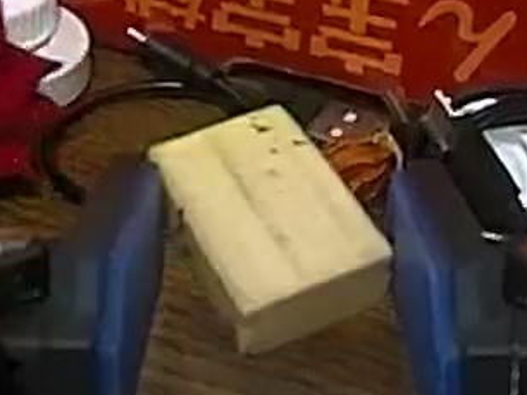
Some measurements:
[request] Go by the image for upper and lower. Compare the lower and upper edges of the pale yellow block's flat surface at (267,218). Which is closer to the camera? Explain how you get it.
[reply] Normal (right, down, forward): x=-0.01, y=-0.66, z=-0.75
Result: The lower edge
